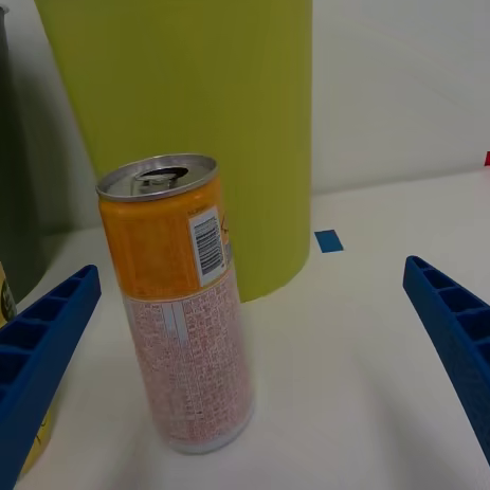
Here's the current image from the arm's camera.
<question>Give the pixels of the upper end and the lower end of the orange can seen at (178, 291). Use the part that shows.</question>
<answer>(151, 158) and (210, 450)</answer>
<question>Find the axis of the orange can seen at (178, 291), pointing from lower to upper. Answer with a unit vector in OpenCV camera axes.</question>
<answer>(-0.13, -0.87, -0.47)</answer>
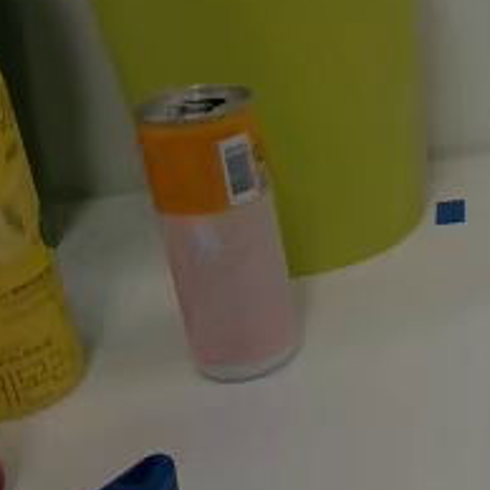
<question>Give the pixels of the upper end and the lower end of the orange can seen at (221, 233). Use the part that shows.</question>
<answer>(189, 86) and (254, 378)</answer>
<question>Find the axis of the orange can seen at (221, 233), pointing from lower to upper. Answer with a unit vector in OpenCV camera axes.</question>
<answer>(-0.19, -0.89, -0.41)</answer>
